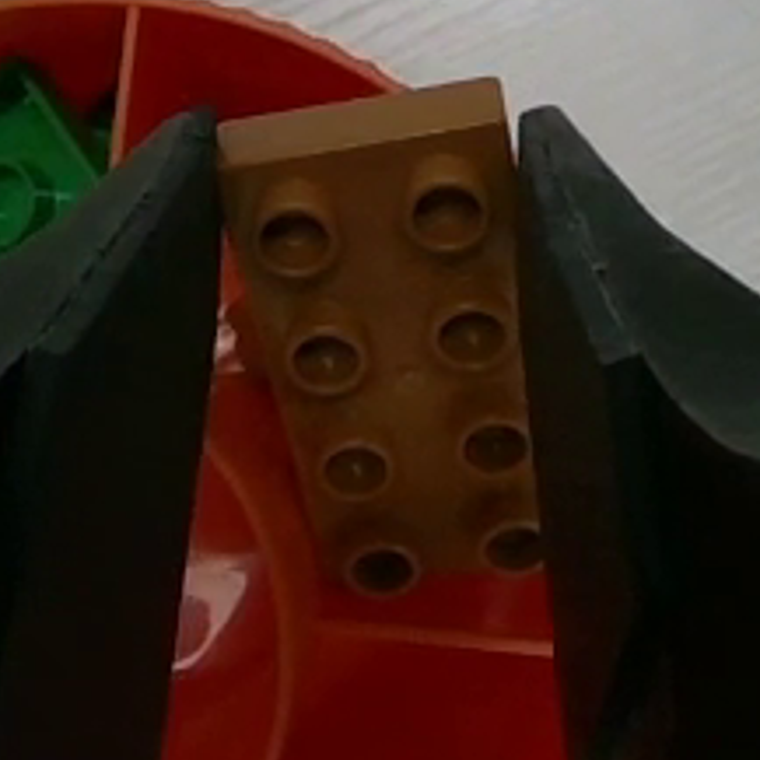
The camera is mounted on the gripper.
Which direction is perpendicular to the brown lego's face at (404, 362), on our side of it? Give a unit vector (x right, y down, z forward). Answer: x=-0.01, y=0.66, z=-0.75
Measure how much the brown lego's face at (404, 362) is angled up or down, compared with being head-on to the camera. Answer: Down by 41 degrees.
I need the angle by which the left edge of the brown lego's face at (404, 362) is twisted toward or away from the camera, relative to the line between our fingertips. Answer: Toward the camera by 1 degree.
